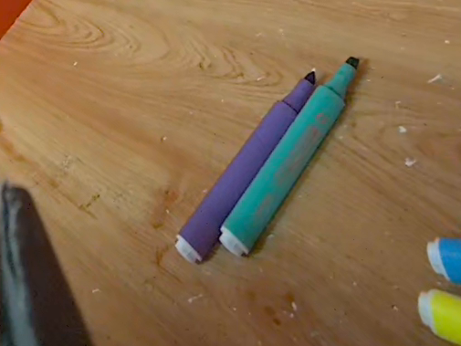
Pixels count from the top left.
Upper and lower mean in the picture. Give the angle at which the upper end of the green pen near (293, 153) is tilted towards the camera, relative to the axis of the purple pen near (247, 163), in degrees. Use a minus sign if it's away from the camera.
-2
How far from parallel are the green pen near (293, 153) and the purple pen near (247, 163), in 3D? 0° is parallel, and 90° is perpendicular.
2 deg
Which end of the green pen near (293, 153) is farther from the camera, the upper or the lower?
upper
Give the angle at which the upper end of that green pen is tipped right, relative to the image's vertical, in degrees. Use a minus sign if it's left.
33
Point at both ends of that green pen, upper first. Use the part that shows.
(357, 57) and (229, 250)
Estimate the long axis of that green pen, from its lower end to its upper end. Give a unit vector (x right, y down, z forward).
x=0.60, y=-0.77, z=0.21
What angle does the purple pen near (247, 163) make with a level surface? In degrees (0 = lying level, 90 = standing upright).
0 deg
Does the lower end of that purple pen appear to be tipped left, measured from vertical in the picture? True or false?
true
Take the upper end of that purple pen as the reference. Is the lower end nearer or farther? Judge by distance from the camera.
nearer
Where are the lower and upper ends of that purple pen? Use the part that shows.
(182, 254) and (311, 72)
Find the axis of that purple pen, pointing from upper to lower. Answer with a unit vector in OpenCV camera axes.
x=-0.61, y=0.77, z=-0.18
